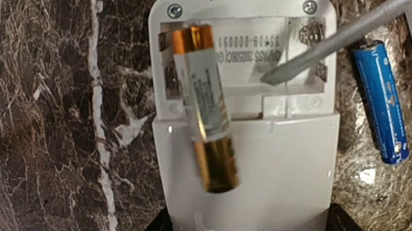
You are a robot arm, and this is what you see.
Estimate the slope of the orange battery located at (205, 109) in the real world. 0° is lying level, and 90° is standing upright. 5 deg
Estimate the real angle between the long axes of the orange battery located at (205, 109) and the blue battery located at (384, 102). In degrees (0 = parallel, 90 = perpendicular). 11 deg
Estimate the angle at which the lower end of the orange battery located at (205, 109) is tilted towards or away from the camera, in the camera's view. 13 deg away
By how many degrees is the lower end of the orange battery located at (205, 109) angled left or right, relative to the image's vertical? 12 deg right
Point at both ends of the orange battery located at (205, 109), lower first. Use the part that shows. (224, 192) and (190, 26)
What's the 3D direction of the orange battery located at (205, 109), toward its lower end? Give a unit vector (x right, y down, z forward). [0.20, 0.95, 0.22]
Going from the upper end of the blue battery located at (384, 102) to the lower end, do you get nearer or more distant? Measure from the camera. More distant
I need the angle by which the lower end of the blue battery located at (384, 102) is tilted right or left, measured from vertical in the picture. 13 deg right
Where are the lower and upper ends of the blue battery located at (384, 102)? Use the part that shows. (396, 164) and (368, 42)
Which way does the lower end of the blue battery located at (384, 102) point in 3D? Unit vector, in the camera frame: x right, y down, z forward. [0.38, 0.90, 0.22]
